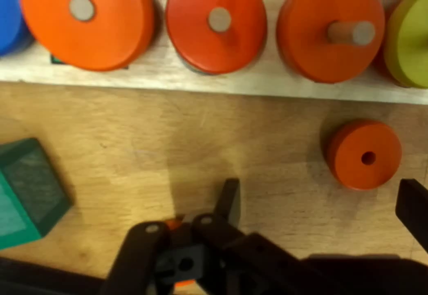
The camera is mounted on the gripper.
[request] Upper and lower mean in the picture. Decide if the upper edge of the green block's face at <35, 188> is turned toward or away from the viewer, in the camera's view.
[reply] away
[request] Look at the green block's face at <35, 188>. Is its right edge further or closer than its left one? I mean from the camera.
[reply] further
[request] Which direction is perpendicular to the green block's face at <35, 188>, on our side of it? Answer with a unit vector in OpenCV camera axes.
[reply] [0.96, -0.26, -0.13]
